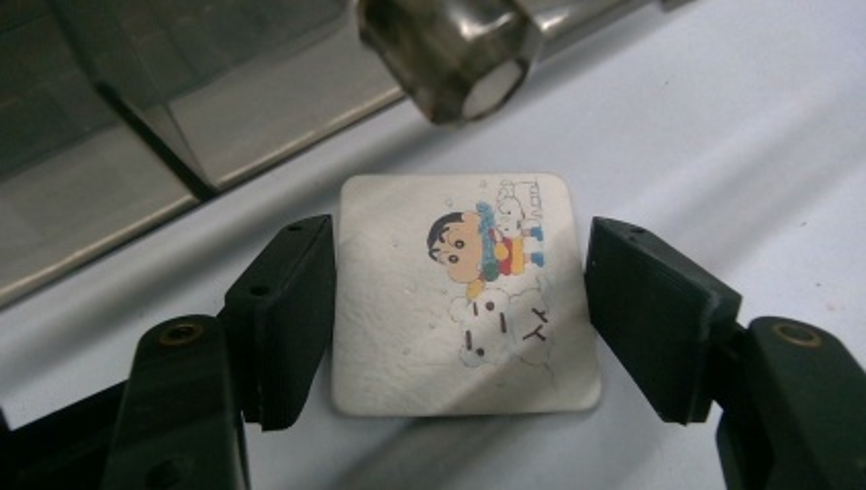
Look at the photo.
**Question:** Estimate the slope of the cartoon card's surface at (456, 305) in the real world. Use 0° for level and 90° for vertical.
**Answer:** 1 deg.

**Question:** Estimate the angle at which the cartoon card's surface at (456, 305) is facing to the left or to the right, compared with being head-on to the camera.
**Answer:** Right by 3 deg.

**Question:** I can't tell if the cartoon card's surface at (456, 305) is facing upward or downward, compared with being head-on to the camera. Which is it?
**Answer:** Up.

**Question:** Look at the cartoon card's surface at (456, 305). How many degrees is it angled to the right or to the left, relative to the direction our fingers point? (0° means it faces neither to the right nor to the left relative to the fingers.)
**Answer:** Right by 1 deg.

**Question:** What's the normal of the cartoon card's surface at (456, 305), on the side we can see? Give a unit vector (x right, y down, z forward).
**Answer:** (0.01, -0.34, -0.94)

